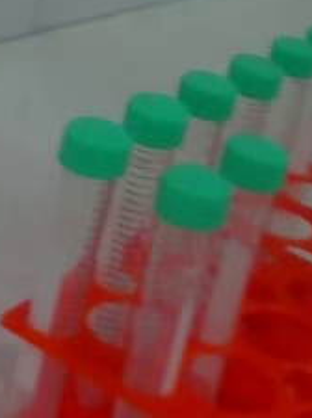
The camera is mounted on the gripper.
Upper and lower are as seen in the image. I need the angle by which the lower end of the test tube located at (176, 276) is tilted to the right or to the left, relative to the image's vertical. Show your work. Ends: lower (147, 393); upper (202, 166)
Result: 14 deg to the left
